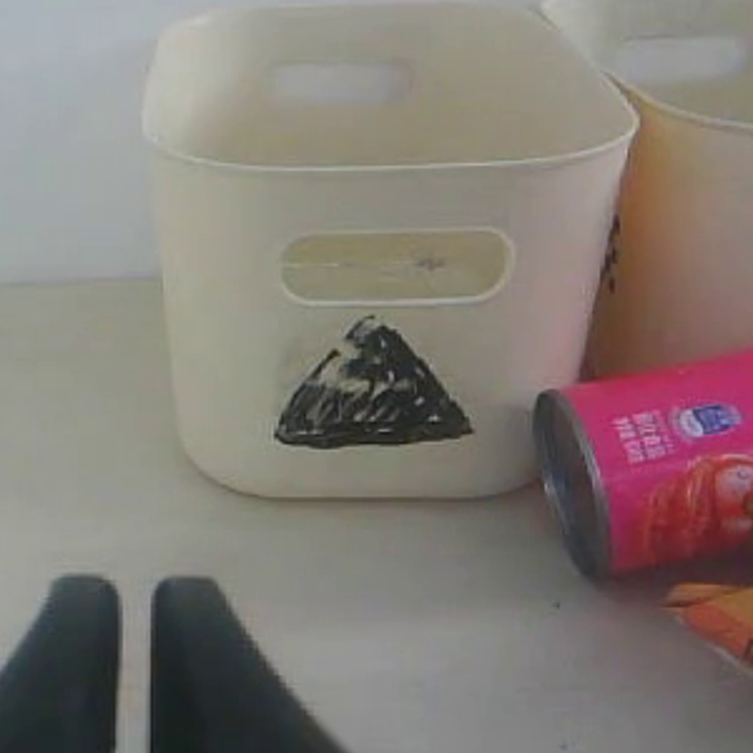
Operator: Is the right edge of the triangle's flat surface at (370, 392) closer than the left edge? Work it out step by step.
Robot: Normal (right, down, forward): [0.13, 0.56, -0.82]
Result: no
